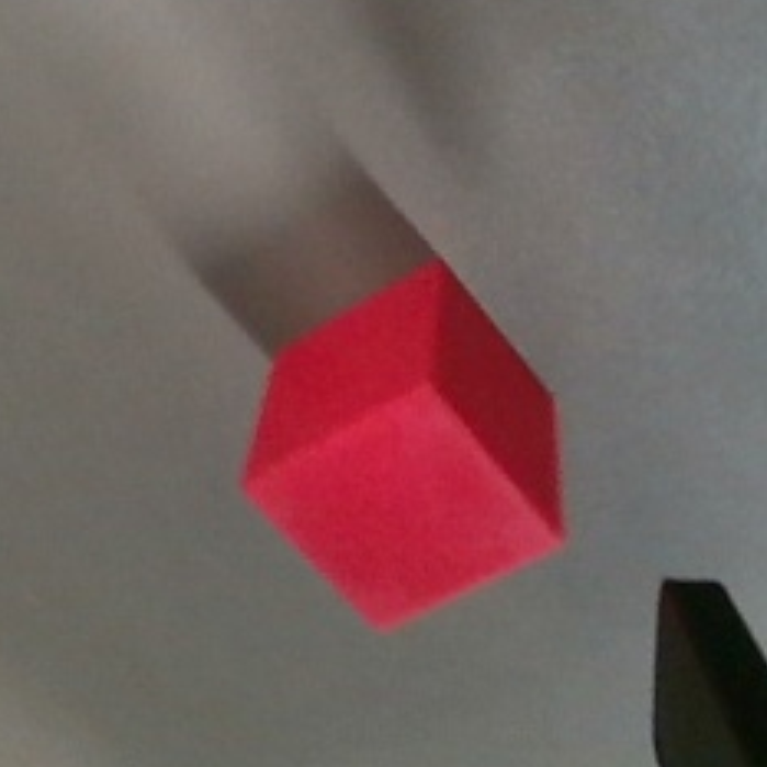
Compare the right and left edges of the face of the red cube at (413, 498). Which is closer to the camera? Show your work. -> Normal (right, down, forward): (-0.13, 0.53, -0.84)
Result: right
